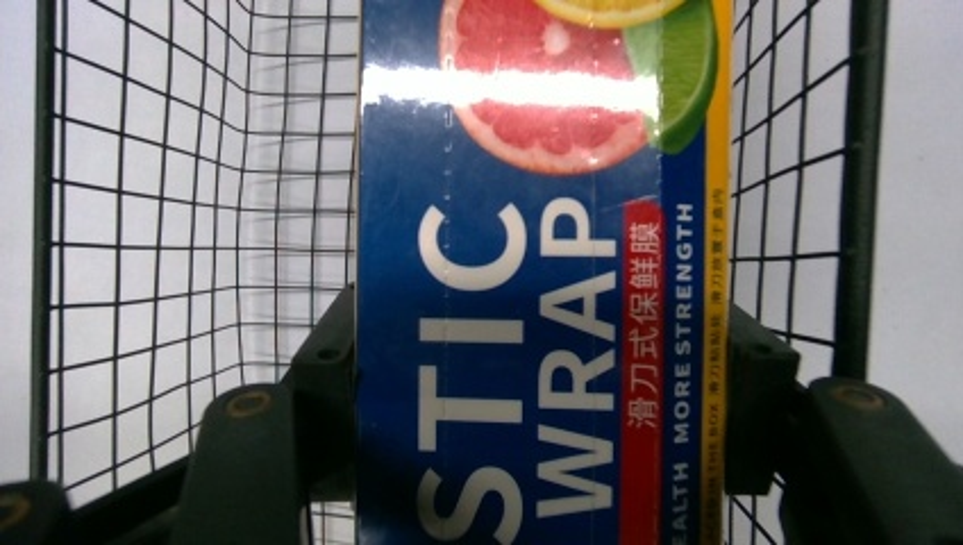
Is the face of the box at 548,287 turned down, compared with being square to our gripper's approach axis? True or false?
False.
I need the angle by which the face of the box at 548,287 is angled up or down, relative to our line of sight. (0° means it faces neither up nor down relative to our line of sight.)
Down by 3 deg.
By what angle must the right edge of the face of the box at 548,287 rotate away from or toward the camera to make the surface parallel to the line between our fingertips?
Turn it away from the camera by 2 deg.
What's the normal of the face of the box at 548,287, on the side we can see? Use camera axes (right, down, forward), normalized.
x=-0.03, y=0.02, z=-1.00
